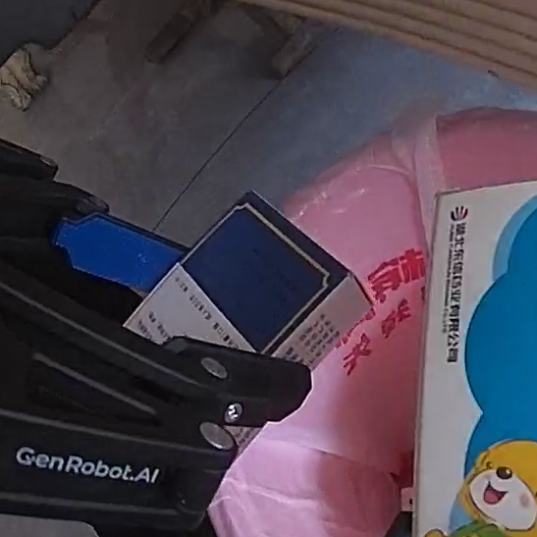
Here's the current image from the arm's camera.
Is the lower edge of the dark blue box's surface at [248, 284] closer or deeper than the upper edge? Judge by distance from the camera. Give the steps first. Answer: Normal (right, down, forward): [-0.45, -0.54, -0.71]
Result: Closer.
